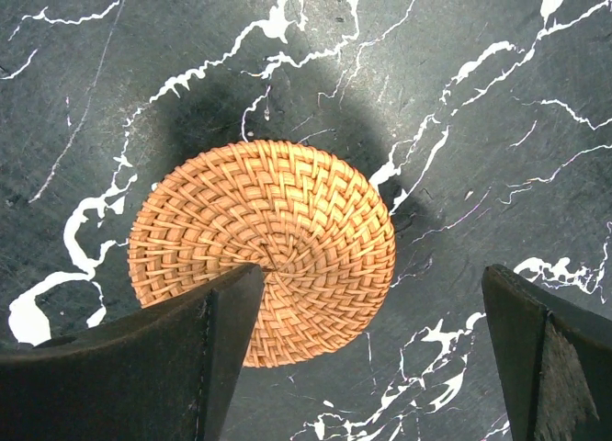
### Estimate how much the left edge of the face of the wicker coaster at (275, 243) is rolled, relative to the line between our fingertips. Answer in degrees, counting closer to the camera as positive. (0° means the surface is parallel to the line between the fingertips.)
7

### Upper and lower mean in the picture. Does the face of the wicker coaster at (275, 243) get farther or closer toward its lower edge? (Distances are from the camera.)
Farther.

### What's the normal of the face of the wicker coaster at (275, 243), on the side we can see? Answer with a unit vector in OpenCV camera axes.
[-0.05, 0.40, -0.92]

